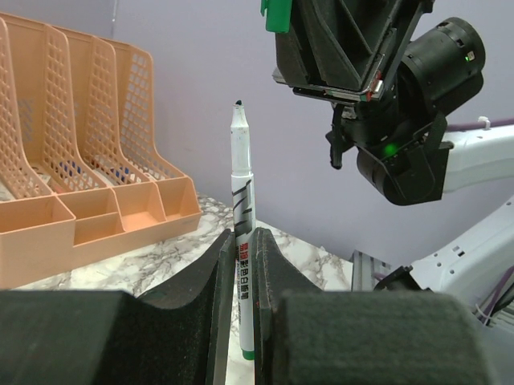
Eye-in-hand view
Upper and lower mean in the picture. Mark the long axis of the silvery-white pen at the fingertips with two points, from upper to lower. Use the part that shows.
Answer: (238, 100) and (248, 359)
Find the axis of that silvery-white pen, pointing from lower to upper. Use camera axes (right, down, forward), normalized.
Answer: (-0.03, -0.98, -0.18)
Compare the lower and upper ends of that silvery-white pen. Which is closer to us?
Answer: Upper
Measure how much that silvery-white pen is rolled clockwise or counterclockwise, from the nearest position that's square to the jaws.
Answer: 2 deg counterclockwise
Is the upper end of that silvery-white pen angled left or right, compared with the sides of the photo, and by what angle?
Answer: 2 deg left
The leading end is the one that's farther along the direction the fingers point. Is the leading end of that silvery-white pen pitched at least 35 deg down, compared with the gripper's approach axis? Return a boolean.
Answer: False
